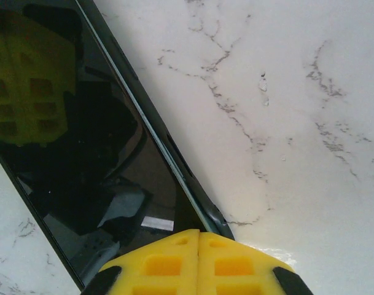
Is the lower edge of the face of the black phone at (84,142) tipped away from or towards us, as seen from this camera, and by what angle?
14° away from us.
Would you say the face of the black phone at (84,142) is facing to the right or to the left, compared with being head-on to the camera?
To the left.
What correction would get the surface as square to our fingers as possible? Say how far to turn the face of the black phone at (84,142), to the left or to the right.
Turn it 10° to the right.
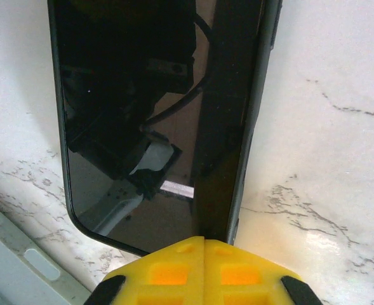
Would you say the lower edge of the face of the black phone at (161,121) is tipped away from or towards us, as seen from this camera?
Away from us.
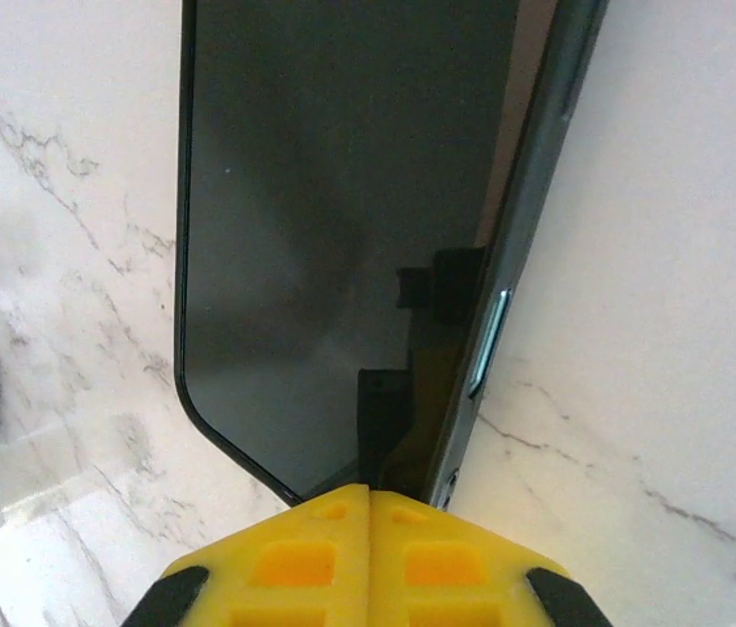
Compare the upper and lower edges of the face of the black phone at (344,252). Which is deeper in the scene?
The lower edge.
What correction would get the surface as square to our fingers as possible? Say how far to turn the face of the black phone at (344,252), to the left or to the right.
Turn it 37° to the right.
